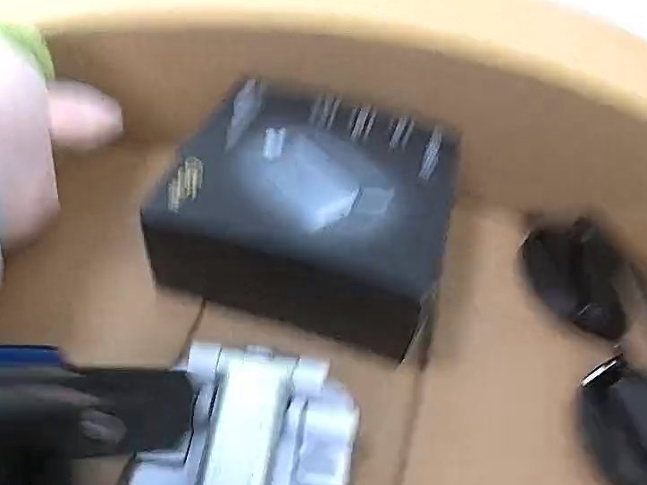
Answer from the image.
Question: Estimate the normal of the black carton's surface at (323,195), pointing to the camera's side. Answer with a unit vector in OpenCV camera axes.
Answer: (0.10, -0.68, -0.73)

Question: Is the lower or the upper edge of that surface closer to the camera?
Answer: lower

